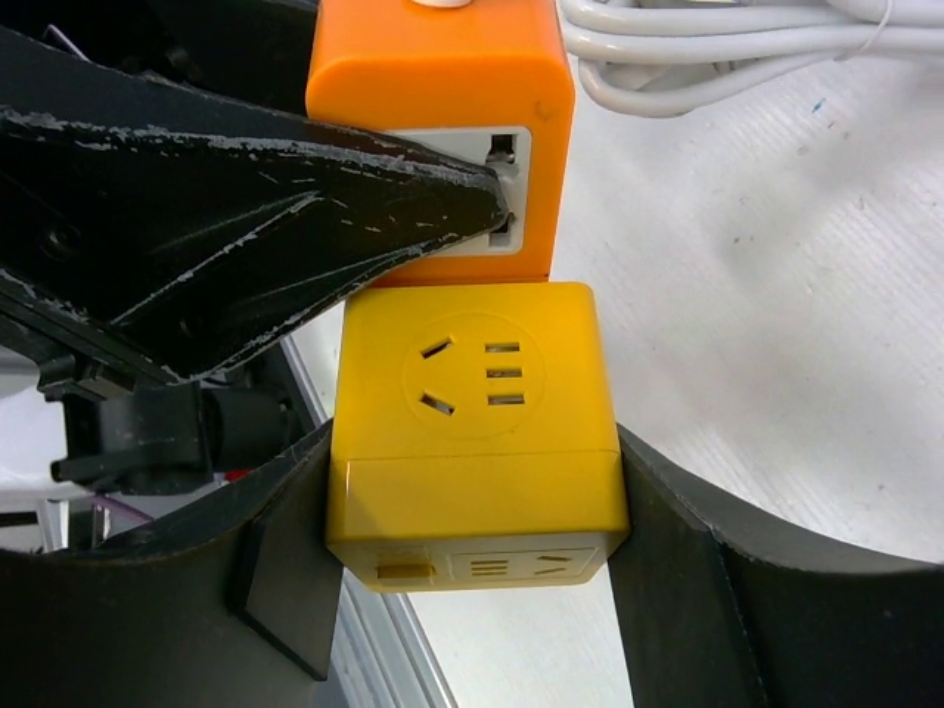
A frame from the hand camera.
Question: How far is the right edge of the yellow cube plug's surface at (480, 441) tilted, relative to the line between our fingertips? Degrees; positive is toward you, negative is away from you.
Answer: 0

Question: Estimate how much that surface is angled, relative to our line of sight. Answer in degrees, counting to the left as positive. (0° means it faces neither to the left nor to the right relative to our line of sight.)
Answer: 0

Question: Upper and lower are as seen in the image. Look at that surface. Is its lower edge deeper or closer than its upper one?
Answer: Closer

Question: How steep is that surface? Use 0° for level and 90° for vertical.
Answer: 42 degrees

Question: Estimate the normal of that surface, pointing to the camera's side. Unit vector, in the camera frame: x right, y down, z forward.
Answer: (-0.02, -0.43, -0.90)

